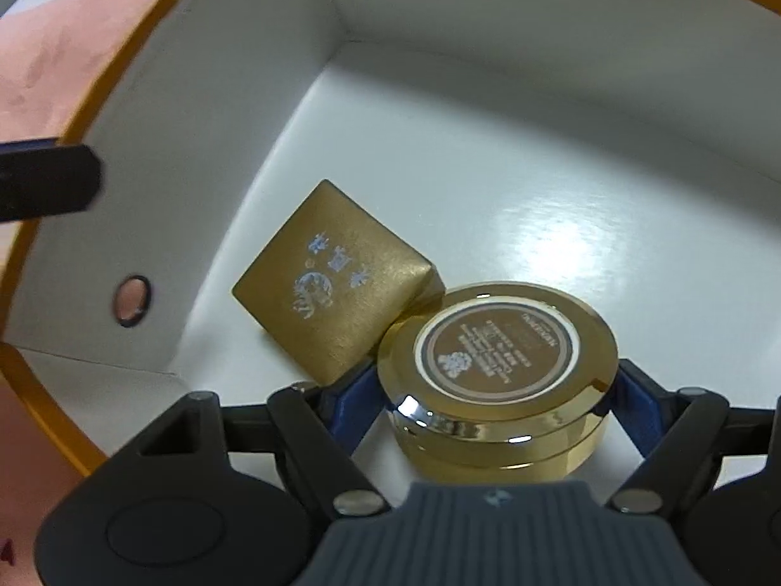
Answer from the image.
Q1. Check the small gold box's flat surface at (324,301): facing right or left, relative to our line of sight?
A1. Left.

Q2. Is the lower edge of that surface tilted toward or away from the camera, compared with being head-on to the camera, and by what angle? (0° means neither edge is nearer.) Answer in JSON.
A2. {"direction": "toward", "degrees": 6}

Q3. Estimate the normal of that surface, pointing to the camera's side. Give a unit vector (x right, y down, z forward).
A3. [-0.37, -0.10, -0.92]

